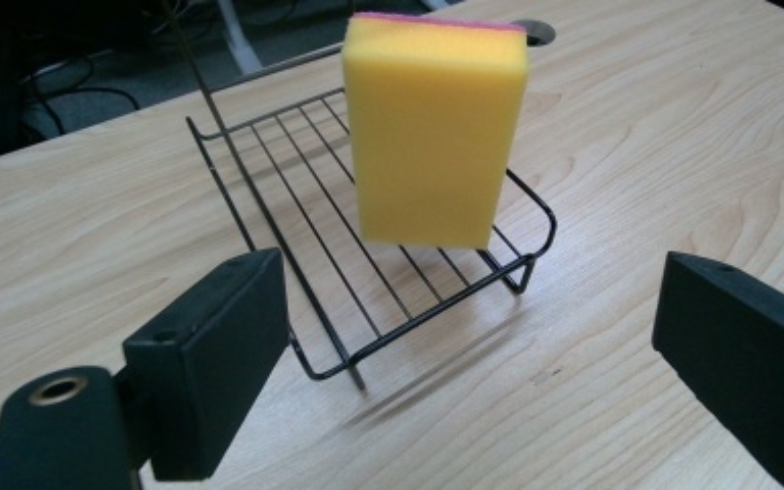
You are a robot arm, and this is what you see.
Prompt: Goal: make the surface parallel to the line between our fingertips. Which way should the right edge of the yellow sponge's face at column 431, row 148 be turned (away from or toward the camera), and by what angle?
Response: turn it away from the camera by 1°

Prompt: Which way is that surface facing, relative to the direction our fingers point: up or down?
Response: down

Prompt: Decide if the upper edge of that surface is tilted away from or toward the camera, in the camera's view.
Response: toward

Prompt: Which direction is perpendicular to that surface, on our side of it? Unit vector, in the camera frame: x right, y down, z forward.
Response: [-0.07, 0.78, -0.62]

